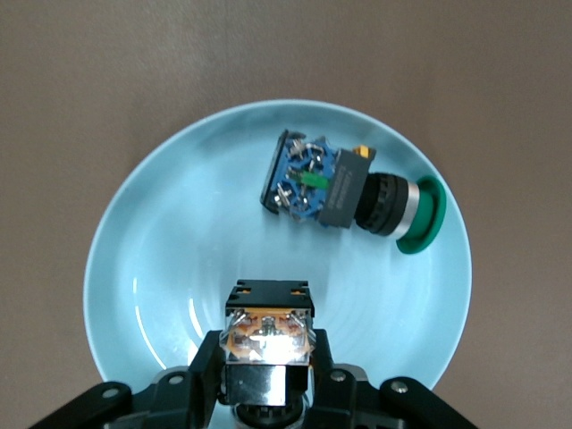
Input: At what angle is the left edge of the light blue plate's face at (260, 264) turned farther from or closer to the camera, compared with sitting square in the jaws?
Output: 9 deg closer to the camera
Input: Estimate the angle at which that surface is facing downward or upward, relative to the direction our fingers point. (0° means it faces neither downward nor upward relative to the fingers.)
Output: 5 deg downward
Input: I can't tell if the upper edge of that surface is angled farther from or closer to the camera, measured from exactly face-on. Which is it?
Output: closer to the camera
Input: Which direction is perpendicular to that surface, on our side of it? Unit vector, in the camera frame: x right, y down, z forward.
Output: [0.14, 0.16, -0.98]
